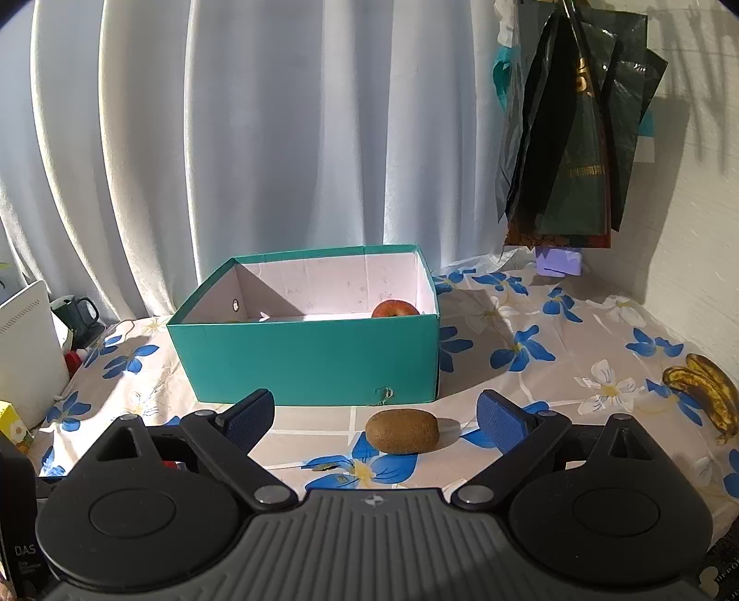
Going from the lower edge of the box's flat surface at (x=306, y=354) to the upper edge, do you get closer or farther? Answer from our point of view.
closer
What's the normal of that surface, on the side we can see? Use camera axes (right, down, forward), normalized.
(-0.03, 0.47, -0.88)
